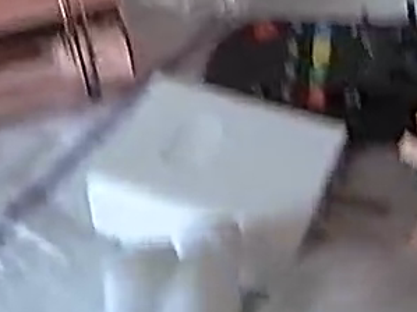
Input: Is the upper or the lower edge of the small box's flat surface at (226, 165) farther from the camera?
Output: upper
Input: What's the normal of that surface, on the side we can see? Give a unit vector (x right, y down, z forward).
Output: [-0.02, -0.63, -0.77]
